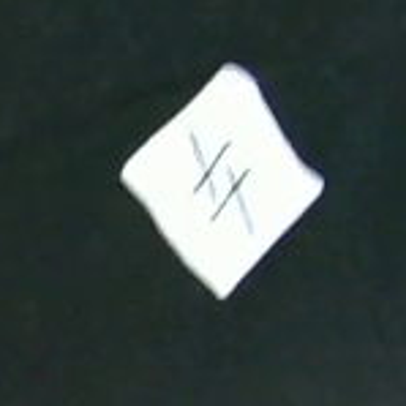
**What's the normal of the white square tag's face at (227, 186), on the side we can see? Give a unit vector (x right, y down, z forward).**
(0.64, -0.18, -0.74)

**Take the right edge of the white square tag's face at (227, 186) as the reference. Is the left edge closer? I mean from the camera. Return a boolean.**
True

